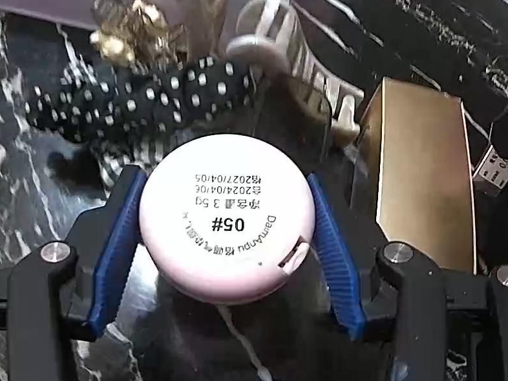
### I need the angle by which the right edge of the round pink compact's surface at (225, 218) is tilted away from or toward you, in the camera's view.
2° away

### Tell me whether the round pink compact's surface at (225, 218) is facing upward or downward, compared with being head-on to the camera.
Up

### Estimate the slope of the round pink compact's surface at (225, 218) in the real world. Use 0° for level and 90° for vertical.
5°

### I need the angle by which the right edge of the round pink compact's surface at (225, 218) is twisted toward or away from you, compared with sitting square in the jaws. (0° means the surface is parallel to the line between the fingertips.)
1° away

